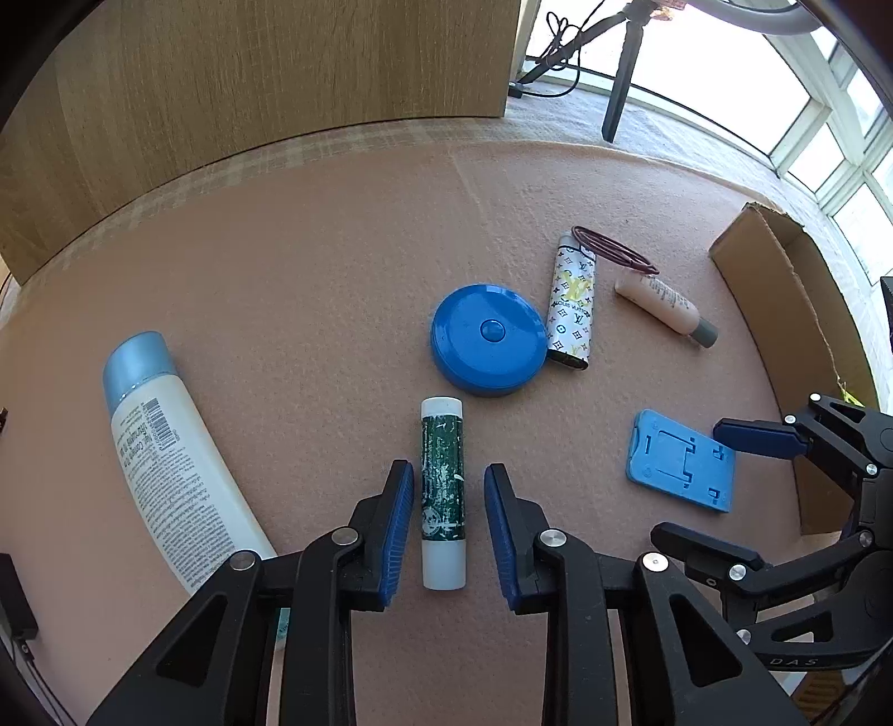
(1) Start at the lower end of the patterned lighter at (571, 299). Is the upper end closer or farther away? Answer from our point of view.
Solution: Farther away
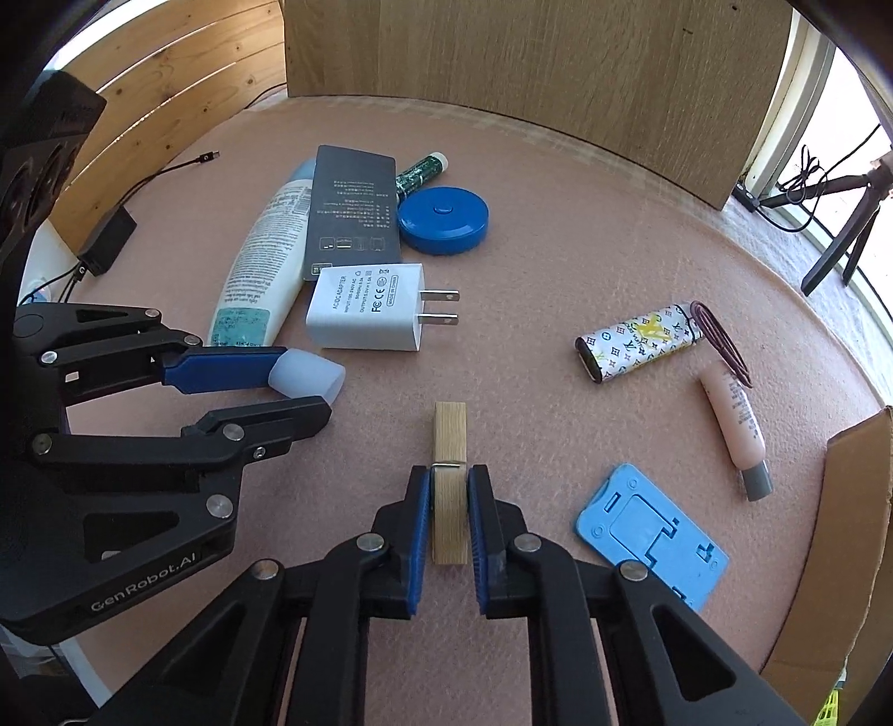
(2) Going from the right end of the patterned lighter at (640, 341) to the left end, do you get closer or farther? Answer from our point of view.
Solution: Closer
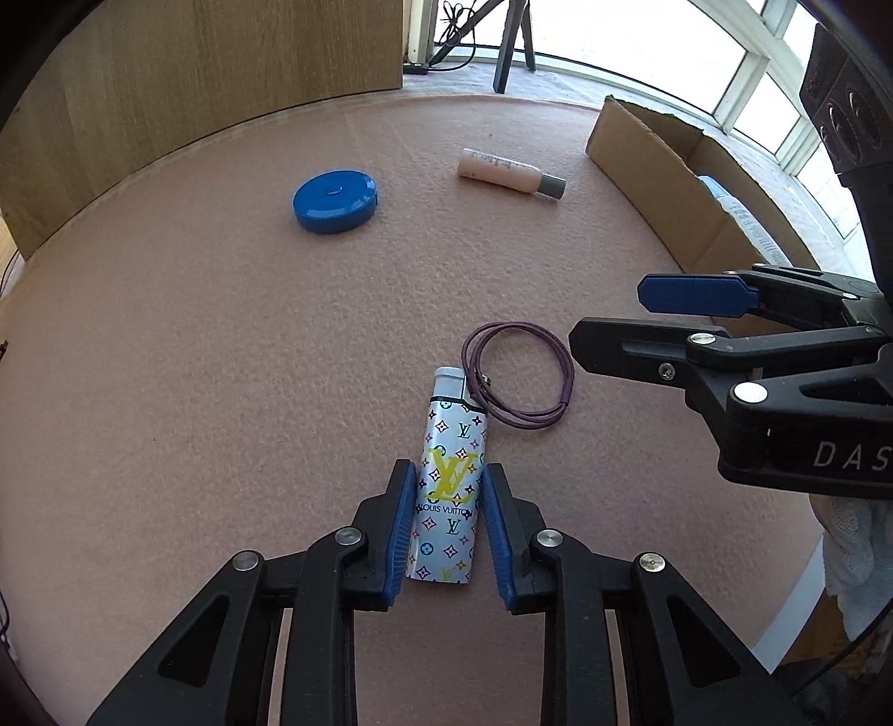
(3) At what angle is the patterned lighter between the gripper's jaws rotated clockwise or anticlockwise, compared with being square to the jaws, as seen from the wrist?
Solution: Clockwise by 4°
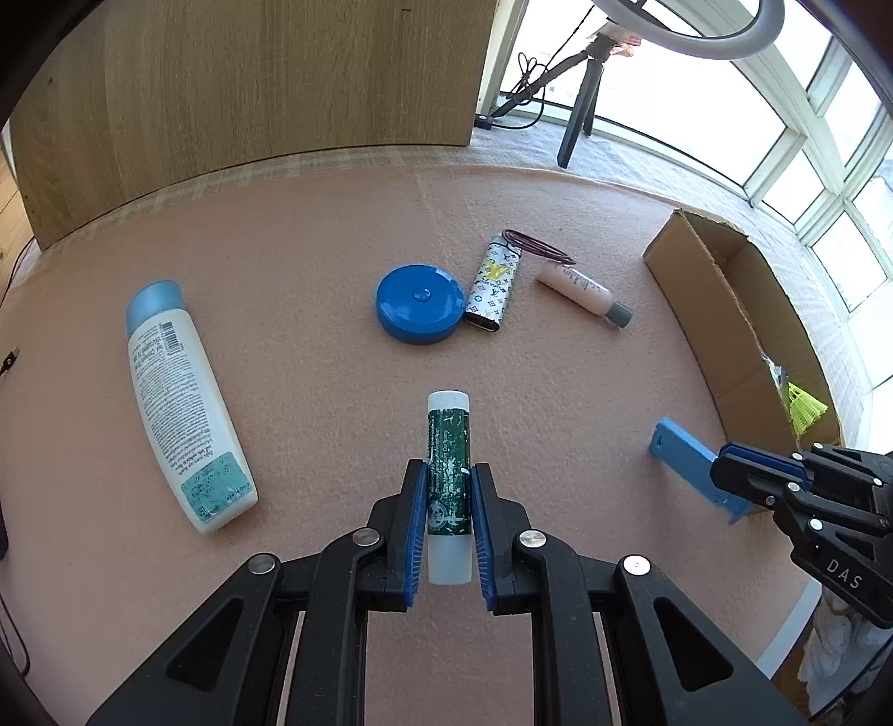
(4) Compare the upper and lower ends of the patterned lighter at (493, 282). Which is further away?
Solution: Upper
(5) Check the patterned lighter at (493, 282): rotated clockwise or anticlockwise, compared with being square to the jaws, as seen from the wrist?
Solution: Clockwise
